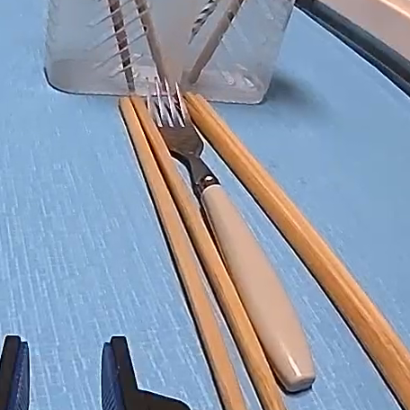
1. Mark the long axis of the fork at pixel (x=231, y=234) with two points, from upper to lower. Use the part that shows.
(x=149, y=83) and (x=304, y=389)
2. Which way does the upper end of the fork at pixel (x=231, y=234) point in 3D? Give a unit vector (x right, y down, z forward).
[-0.29, -0.58, 0.76]
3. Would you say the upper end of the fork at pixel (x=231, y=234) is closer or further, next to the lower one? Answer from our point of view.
further
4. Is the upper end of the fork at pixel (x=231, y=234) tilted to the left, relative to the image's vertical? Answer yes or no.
yes
